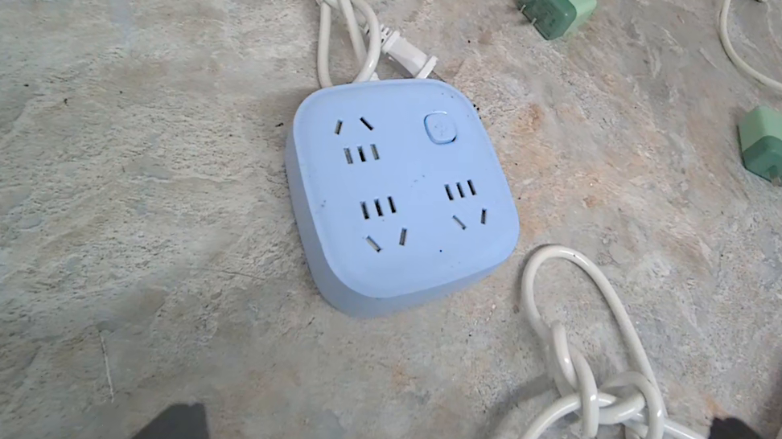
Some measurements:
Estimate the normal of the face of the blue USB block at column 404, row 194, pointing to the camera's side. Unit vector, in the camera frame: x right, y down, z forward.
x=0.29, y=-0.38, z=-0.88
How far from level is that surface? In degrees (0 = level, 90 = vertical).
2 degrees
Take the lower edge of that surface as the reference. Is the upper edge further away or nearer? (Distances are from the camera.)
Further away
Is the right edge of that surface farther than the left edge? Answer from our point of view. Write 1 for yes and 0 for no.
1
